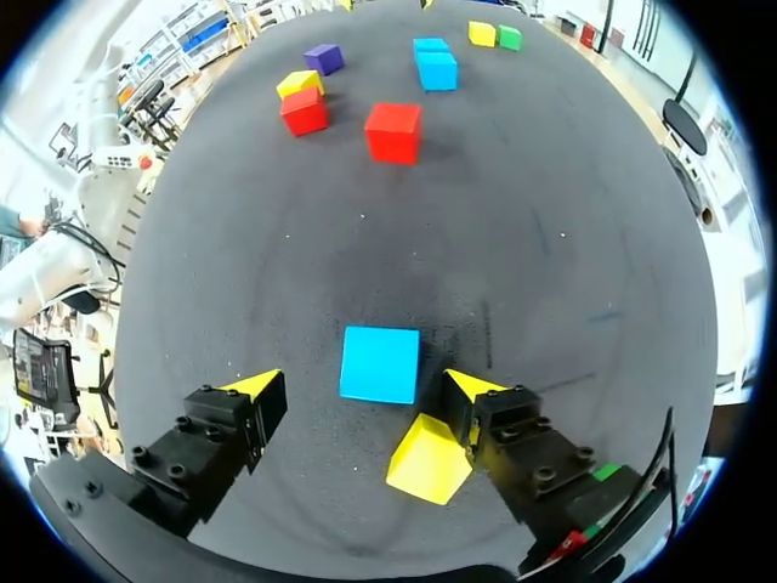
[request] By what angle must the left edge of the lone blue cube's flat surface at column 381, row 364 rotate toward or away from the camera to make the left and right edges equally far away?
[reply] Turn it 7° toward the camera
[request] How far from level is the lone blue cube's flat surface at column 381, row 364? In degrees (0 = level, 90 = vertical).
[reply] 4°
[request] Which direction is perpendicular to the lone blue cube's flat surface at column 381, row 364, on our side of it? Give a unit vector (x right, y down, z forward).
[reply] (-0.09, -0.31, -0.95)
